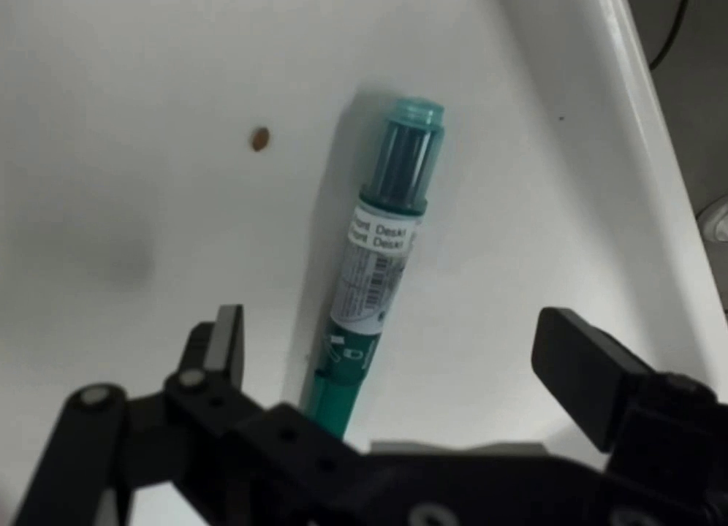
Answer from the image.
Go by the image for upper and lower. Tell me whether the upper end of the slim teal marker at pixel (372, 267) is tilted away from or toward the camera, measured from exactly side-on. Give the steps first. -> Ends: upper (424, 99); lower (322, 431)
Axis, lower to upper (right, down, forward): (0.27, -0.90, -0.33)
Result: toward
